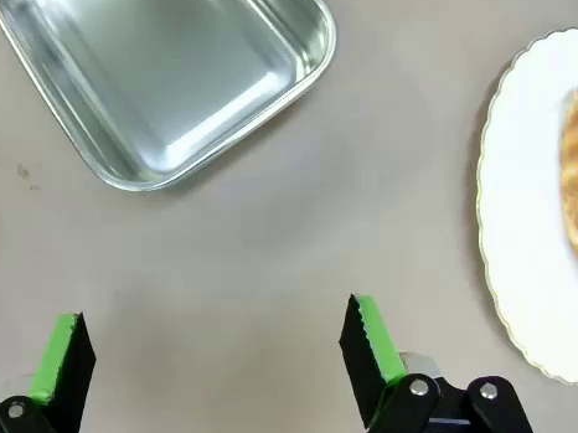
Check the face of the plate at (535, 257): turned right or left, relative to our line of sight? right
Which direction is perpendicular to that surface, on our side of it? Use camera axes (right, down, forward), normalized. (0.16, -0.08, -0.98)
